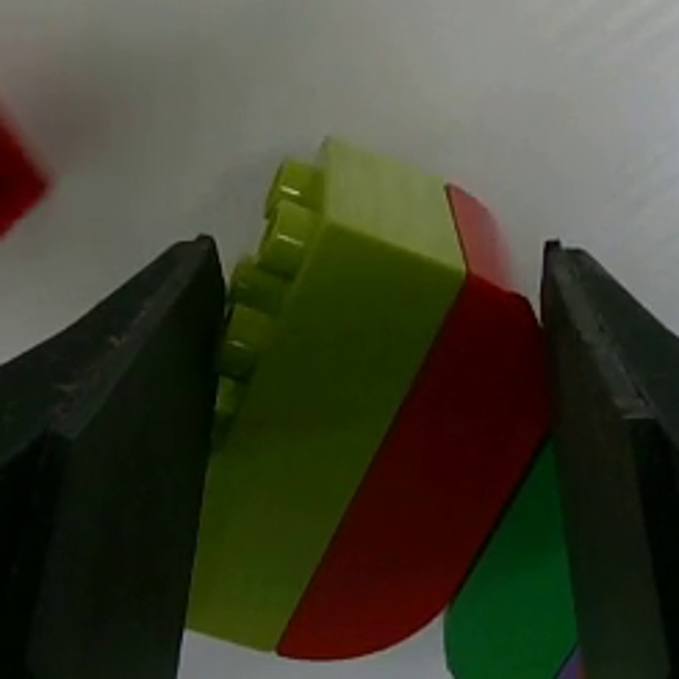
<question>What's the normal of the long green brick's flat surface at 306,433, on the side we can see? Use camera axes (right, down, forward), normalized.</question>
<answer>x=0.01, y=0.46, z=-0.89</answer>
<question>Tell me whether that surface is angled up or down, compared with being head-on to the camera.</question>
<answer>down</answer>
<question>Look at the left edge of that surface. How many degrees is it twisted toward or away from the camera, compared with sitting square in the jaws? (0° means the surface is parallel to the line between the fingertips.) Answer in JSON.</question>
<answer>{"direction": "toward", "degrees": 5}</answer>
